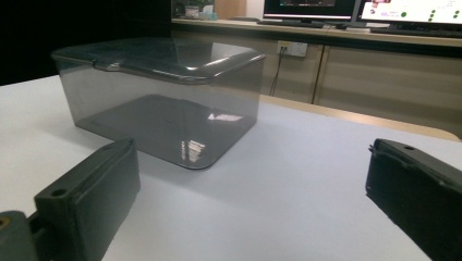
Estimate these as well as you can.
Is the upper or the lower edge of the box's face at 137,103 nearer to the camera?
upper
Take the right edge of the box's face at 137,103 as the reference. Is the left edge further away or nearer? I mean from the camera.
further away
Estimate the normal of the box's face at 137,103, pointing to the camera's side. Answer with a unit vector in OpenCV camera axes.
[-0.46, 0.41, -0.79]
